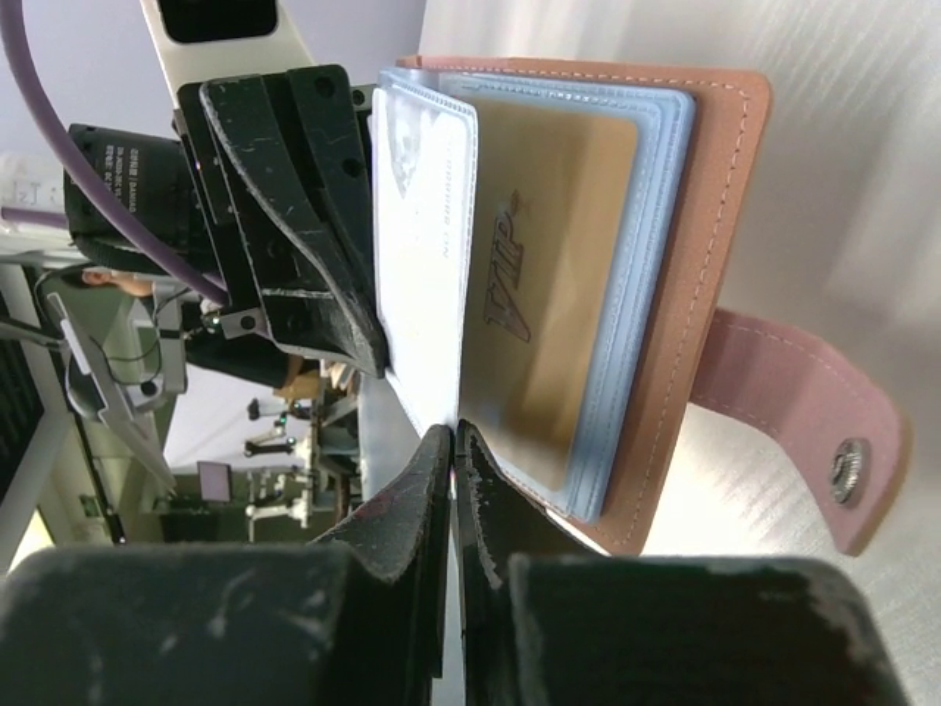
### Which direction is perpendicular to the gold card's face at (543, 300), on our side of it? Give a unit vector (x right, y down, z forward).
[-0.79, 0.13, -0.60]

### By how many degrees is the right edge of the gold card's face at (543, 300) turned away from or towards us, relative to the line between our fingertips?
Towards us by 53 deg.

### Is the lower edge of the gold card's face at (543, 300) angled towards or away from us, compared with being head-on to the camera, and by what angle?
Away from us by 6 deg.

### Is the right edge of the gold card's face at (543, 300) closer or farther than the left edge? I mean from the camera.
Closer.

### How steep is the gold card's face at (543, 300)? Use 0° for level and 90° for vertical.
23 deg.

